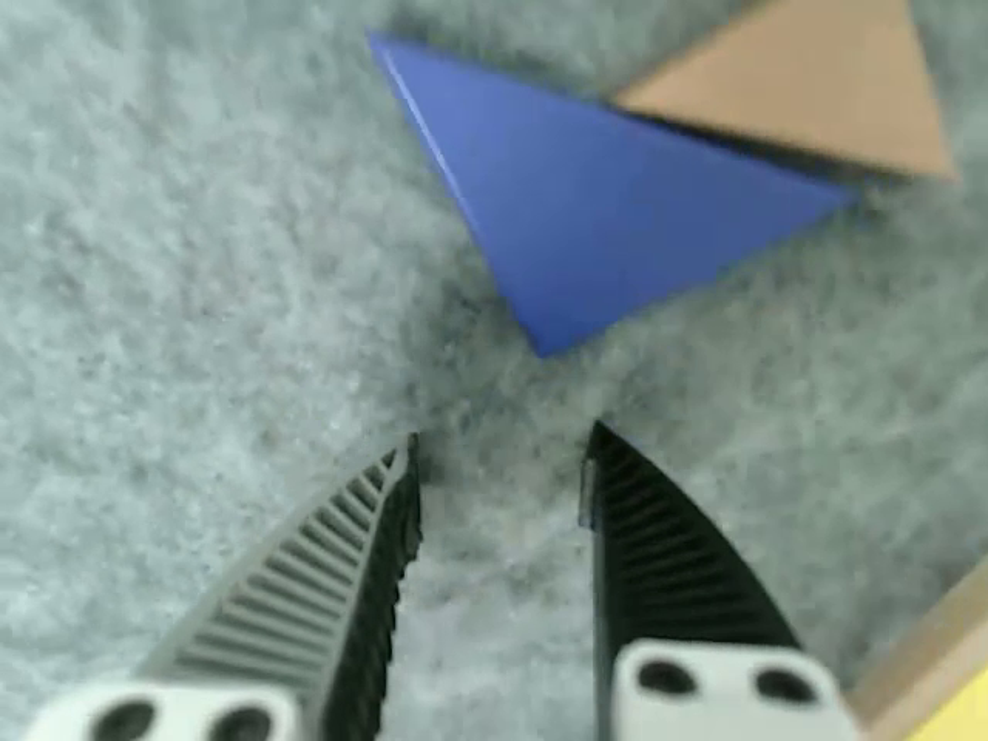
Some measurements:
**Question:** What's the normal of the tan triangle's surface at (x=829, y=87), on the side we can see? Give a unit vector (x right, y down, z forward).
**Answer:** (0.03, 0.39, -0.92)

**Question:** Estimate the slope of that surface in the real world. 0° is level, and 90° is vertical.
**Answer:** 2°

